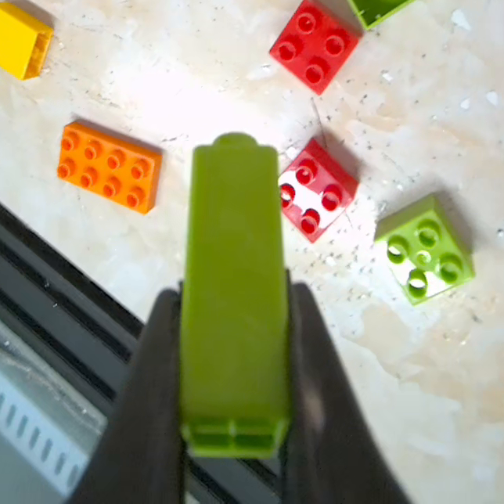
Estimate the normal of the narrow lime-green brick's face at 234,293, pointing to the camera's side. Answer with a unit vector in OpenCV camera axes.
x=0.07, y=-0.36, z=-0.93
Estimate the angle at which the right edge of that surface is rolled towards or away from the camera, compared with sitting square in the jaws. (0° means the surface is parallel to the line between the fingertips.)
Away by 2 degrees.
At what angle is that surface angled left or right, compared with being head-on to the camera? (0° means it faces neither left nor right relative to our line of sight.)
Right by 2 degrees.
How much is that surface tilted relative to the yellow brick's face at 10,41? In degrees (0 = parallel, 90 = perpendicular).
52 degrees.
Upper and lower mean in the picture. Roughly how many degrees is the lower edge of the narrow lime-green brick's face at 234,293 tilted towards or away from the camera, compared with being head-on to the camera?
Towards by 18 degrees.
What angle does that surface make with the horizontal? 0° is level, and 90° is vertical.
52 degrees.
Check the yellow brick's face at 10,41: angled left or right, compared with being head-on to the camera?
Left.
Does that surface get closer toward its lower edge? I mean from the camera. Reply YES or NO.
NO
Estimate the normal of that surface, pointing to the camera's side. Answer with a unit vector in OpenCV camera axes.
x=-0.31, y=0.42, z=-0.85
